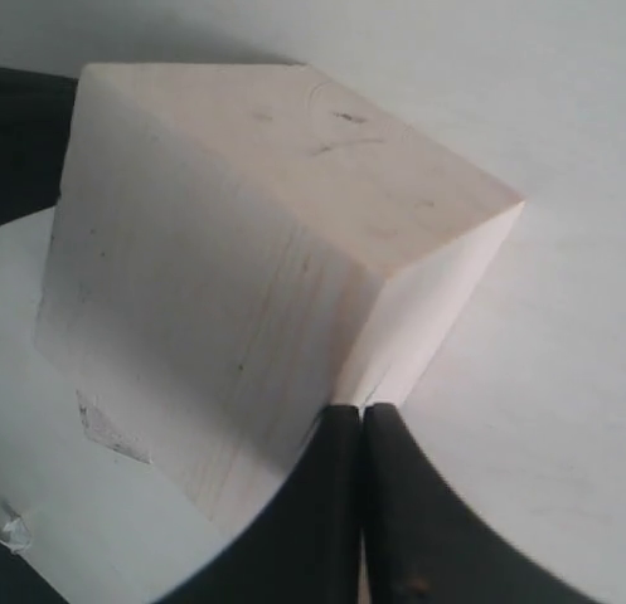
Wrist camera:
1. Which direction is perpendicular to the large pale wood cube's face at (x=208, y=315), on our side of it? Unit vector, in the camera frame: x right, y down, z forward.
[-0.55, 0.28, -0.79]
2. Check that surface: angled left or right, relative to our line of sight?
Left
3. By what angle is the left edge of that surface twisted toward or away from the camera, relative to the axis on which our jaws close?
31 degrees away
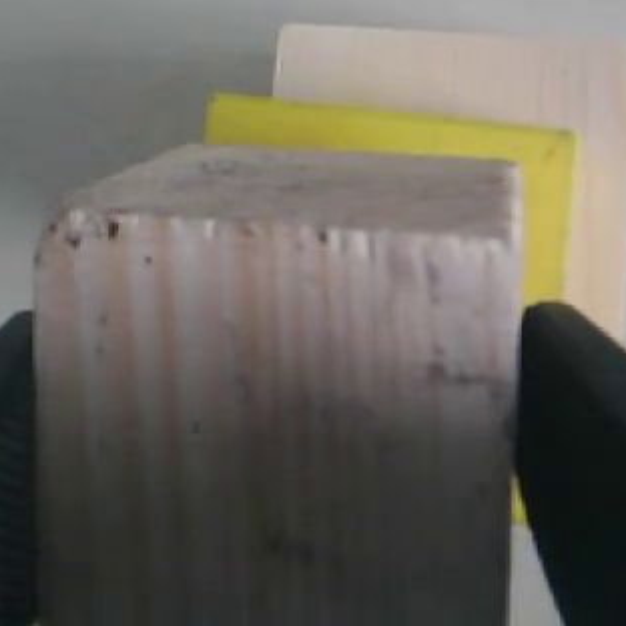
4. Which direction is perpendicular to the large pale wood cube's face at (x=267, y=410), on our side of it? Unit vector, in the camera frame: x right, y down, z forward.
[-0.13, 0.29, -0.95]
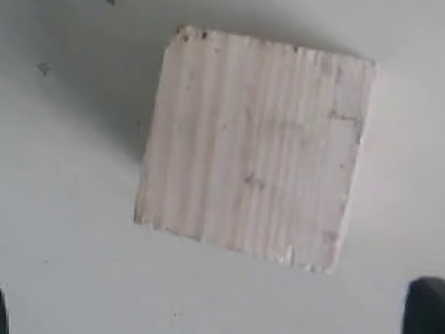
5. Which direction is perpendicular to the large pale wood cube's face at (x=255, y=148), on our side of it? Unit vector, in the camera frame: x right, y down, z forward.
[-0.23, 0.07, -0.97]
